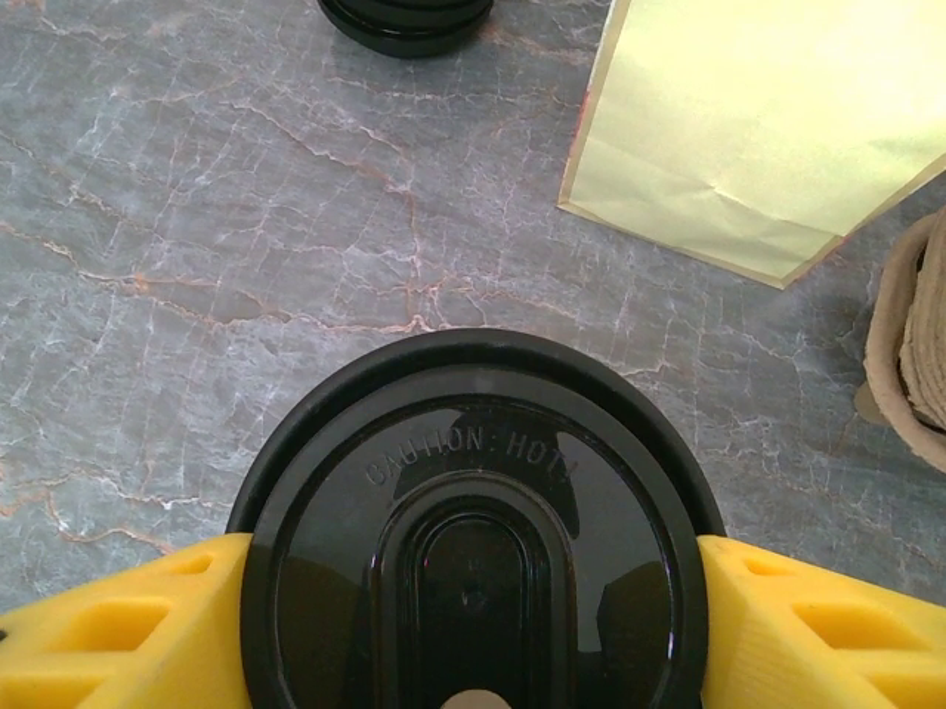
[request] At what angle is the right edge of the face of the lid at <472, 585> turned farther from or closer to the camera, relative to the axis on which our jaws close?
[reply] 3 degrees farther from the camera
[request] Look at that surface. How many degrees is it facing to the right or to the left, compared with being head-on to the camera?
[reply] 3 degrees to the right
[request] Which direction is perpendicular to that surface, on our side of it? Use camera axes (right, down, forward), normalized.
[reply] (0.05, -0.25, -0.97)
